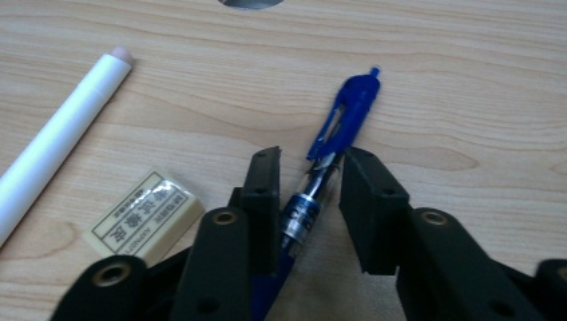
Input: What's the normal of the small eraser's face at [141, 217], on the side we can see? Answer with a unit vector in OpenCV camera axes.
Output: [0.03, -0.47, -0.88]
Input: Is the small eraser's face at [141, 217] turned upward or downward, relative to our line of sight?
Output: Upward.
